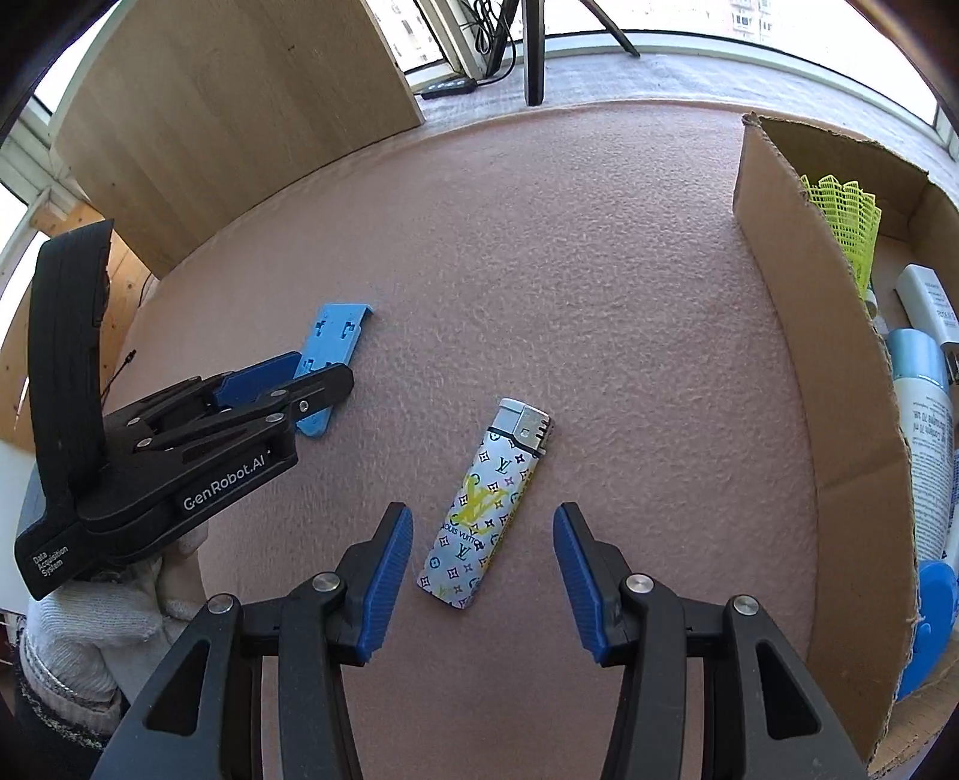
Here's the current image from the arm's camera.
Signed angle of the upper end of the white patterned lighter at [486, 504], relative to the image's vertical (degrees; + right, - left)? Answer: 26
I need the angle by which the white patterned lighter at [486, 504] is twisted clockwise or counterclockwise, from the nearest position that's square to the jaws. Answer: 27 degrees clockwise.
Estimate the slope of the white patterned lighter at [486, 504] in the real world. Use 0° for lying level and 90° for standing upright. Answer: 0 degrees.
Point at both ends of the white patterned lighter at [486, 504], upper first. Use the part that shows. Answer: [531, 406] and [439, 600]
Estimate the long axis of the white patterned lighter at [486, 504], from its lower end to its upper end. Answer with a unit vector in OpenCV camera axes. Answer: x=0.43, y=-0.88, z=0.21
